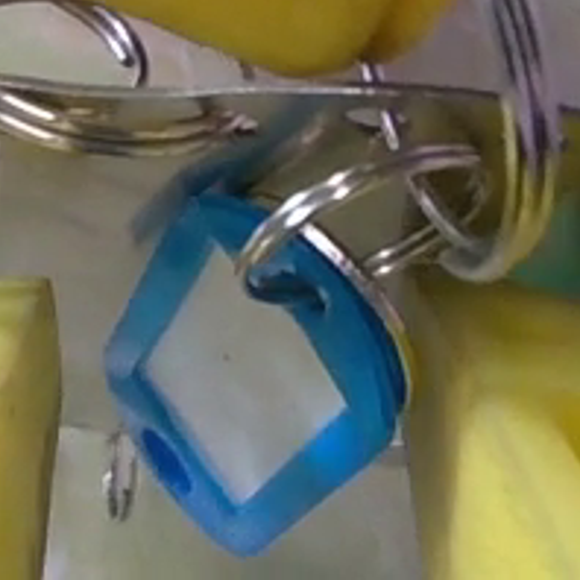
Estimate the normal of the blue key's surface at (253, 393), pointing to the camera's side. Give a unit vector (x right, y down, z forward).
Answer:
(-0.56, 0.45, -0.70)
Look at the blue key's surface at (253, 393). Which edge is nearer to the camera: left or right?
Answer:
The right edge
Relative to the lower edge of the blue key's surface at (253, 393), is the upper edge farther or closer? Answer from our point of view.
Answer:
Closer
